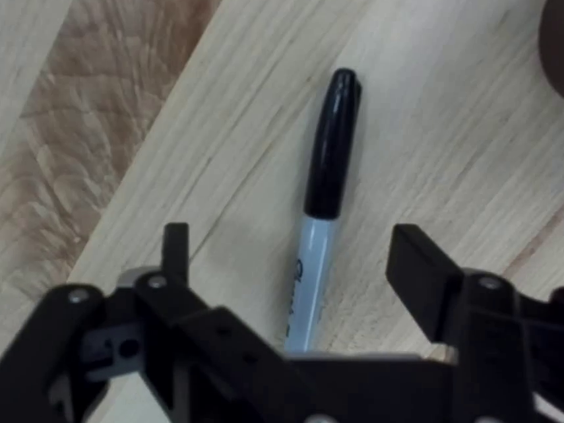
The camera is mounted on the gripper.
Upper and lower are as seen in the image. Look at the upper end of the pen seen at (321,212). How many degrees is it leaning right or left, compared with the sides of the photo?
10° right
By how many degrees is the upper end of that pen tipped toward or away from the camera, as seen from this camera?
19° toward the camera
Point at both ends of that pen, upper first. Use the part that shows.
(345,68) and (297,354)
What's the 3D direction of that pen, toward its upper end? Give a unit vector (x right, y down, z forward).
(0.13, -0.94, -0.31)
